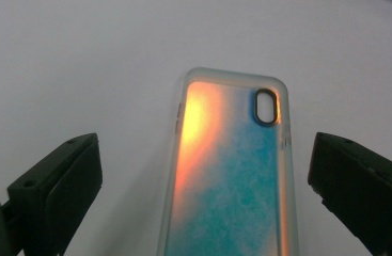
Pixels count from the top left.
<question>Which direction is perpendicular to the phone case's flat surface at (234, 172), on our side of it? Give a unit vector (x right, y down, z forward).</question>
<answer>[0.12, -0.43, -0.89]</answer>
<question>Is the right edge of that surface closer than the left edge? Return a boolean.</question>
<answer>false</answer>
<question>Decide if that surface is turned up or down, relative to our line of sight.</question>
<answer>up</answer>
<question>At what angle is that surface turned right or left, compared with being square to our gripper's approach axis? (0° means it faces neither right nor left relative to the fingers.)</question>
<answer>right by 5 deg</answer>
